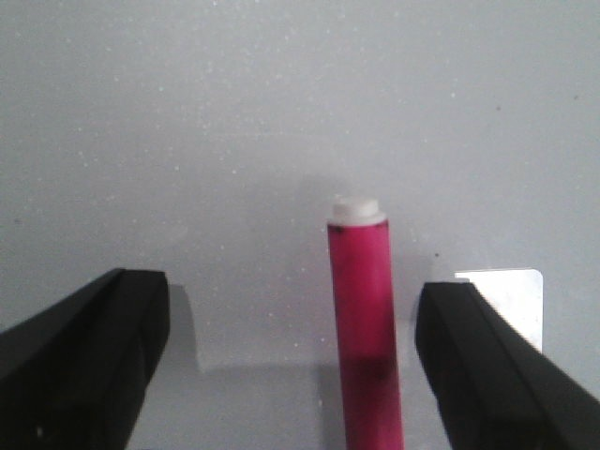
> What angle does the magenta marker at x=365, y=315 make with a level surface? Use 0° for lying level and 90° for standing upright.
4°
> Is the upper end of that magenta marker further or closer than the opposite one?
Closer
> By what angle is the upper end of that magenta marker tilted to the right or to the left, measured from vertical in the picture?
5° left
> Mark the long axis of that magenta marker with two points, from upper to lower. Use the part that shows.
x=356, y=198 and x=377, y=449
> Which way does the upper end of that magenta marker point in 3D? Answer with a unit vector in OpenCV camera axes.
x=-0.10, y=-0.97, z=-0.21
